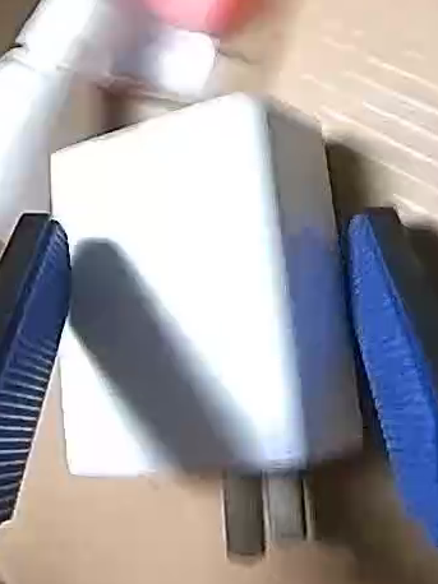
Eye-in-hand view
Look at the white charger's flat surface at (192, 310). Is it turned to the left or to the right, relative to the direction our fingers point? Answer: to the left
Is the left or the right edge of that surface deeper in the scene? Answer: the left edge
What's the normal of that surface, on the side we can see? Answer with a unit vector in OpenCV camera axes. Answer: x=-0.50, y=0.01, z=-0.87
